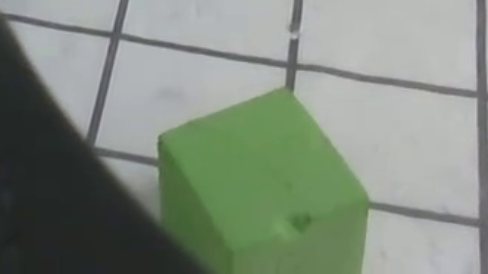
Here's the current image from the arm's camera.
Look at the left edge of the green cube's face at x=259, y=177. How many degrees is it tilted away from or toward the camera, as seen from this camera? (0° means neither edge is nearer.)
4° toward
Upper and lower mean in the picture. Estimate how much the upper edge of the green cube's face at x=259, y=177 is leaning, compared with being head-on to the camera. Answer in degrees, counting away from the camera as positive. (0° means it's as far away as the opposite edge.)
35
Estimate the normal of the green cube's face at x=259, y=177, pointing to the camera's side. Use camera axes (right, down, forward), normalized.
[0.04, -0.59, -0.80]
